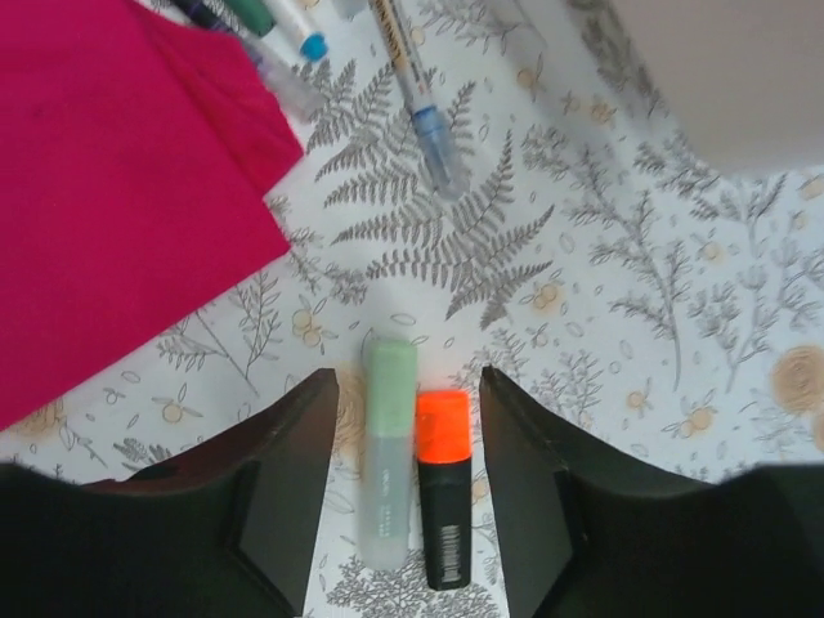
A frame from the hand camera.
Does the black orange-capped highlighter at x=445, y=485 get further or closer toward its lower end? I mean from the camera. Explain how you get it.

Ends: lower x=451, y=590; upper x=439, y=391
Axis, upper to lower (right, down, forward): x=0.07, y=0.99, z=0.14
Result: Further

